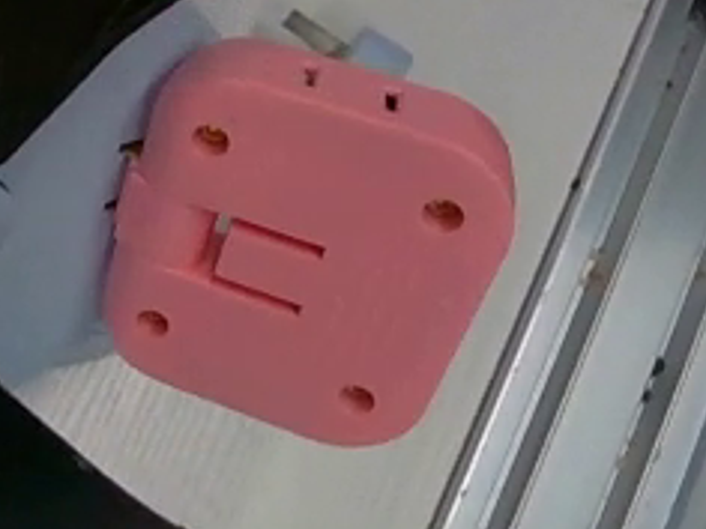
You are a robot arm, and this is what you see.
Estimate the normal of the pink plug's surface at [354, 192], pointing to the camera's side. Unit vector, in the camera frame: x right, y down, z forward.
[-0.13, 0.49, -0.87]
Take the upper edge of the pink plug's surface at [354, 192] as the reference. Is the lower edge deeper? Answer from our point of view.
Yep.
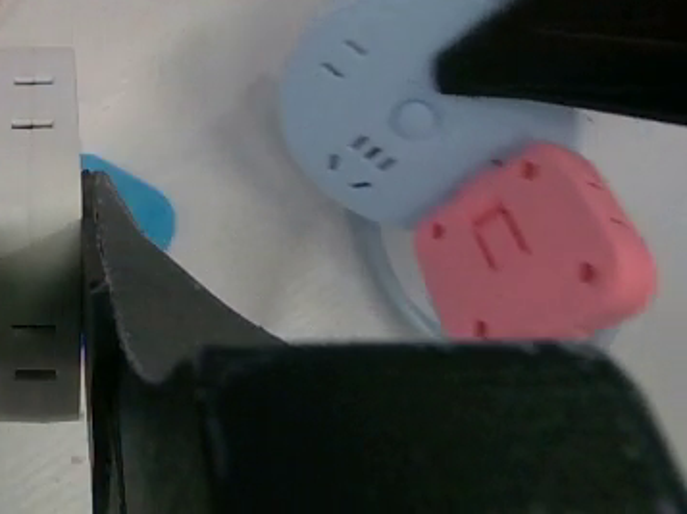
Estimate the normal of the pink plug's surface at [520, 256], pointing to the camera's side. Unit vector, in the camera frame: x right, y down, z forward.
[-0.71, -0.12, -0.69]
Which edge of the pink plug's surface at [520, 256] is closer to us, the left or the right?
The right edge.
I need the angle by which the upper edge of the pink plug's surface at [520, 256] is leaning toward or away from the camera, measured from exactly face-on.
Away from the camera by 8 degrees.
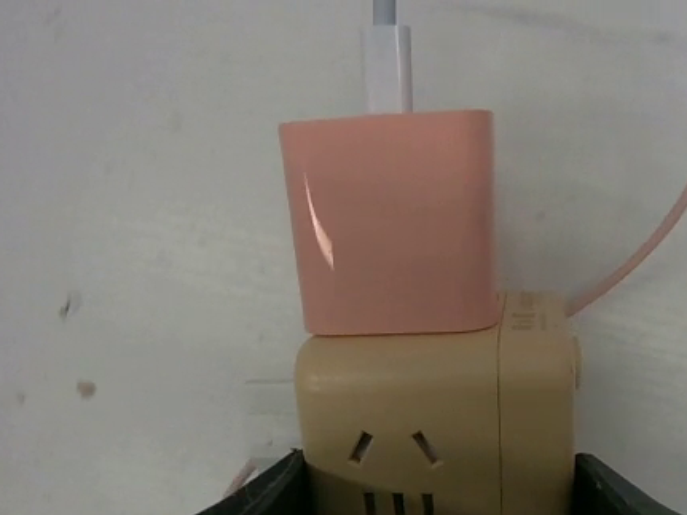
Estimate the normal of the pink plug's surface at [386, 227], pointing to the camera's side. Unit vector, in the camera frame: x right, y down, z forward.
[-0.25, 0.09, -0.96]
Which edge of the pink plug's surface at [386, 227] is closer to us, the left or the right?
The right edge.
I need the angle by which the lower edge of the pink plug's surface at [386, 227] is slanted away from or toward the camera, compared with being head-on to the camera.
Away from the camera by 3 degrees.
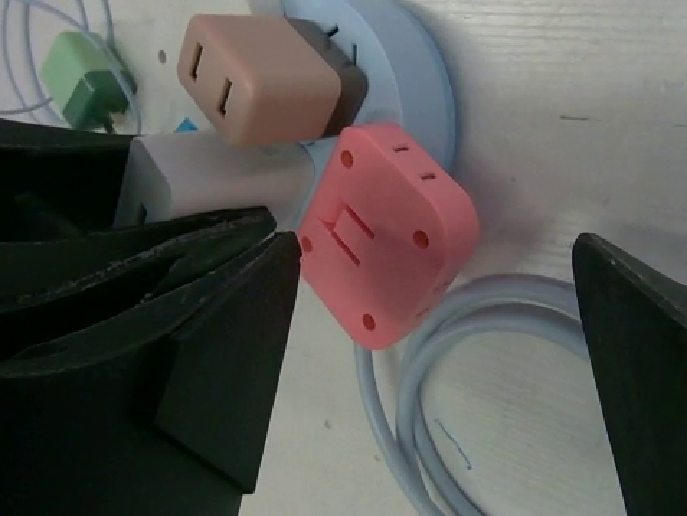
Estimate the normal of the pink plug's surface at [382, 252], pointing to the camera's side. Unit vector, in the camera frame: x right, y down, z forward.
[-0.73, 0.25, -0.64]
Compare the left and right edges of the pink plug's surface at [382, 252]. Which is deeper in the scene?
The left edge.
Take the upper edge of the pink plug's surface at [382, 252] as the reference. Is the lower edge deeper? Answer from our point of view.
Yep.
